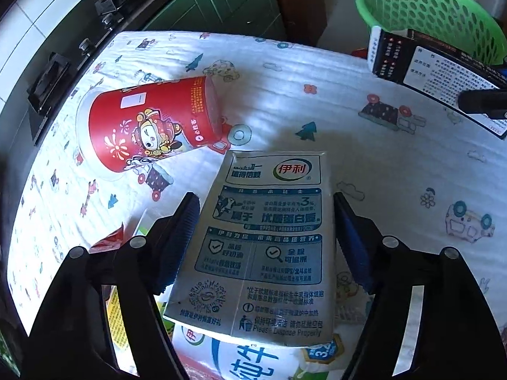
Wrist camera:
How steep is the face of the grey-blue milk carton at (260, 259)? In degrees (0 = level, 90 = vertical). 27°
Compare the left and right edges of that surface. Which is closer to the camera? Right
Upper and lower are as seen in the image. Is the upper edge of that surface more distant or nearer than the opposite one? More distant
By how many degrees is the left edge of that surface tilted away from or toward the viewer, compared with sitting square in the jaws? 8° away
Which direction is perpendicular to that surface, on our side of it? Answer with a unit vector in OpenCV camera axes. x=-0.15, y=-0.65, z=-0.74
